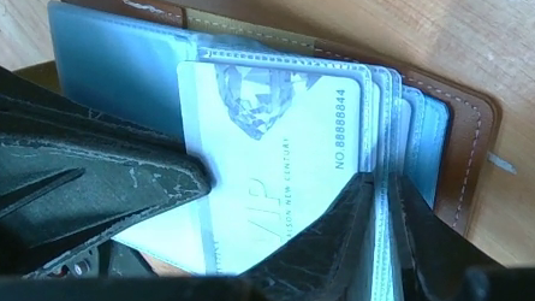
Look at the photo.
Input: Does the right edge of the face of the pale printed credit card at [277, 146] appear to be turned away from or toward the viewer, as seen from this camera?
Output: Toward.
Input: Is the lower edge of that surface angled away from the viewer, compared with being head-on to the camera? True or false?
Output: True.
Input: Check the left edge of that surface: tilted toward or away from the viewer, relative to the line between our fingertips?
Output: Away.
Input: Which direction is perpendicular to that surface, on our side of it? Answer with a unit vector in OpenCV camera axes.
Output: (-0.39, 0.45, -0.80)
